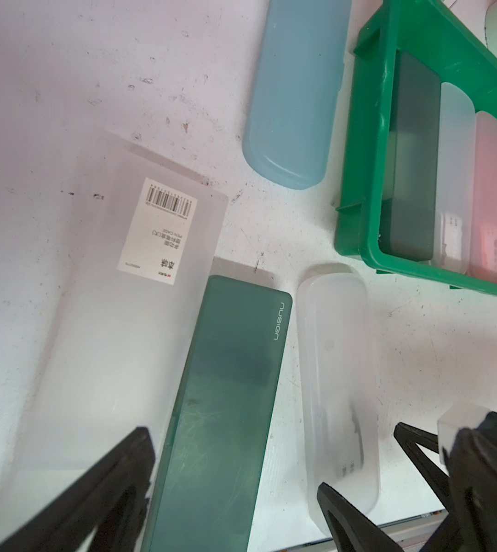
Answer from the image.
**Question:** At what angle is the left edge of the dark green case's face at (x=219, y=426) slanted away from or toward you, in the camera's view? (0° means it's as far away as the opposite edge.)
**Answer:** 18 degrees toward me

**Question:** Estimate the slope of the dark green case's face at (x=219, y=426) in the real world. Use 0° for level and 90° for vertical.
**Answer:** 2 degrees

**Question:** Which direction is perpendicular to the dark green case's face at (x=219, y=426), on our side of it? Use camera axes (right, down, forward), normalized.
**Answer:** x=0.35, y=0.00, z=-0.94

